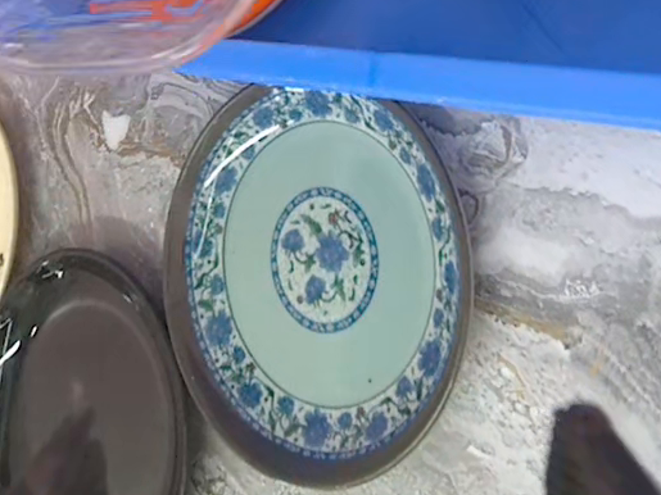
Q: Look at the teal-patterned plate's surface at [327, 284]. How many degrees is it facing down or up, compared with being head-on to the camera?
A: 4 degrees down
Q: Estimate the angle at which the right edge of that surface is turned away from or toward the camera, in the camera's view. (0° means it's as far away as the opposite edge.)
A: 35 degrees toward the camera
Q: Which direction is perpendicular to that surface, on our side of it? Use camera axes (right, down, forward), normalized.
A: x=-0.57, y=0.02, z=-0.82
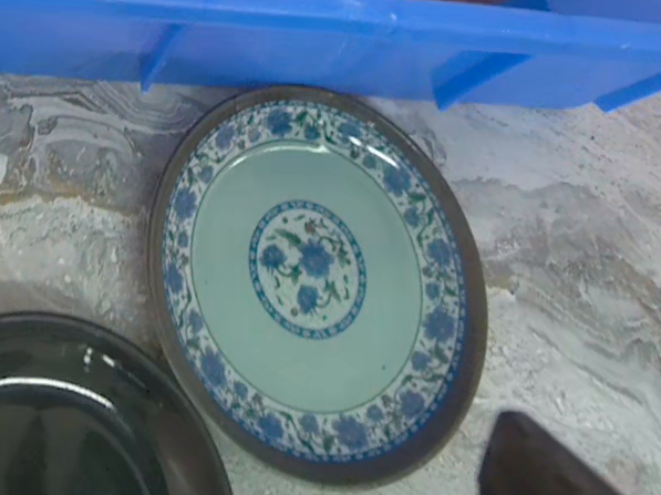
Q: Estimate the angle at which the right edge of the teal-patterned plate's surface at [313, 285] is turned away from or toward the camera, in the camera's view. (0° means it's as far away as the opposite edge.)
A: 27 degrees away from the camera
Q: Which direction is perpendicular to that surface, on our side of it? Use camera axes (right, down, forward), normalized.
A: x=0.46, y=-0.21, z=-0.86
